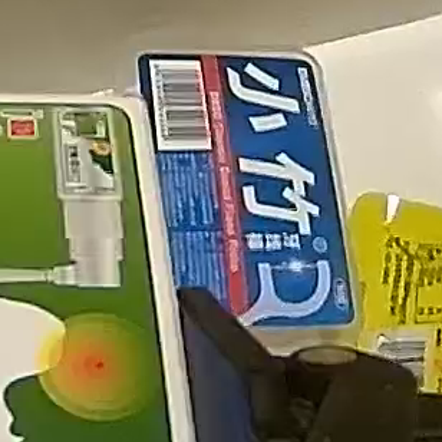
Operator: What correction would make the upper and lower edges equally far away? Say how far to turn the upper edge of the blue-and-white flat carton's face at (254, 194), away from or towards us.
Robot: Turn it towards us by 28°.
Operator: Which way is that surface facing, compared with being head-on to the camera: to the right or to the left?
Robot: Right.
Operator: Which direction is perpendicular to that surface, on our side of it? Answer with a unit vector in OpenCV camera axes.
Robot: x=0.25, y=-0.42, z=-0.87
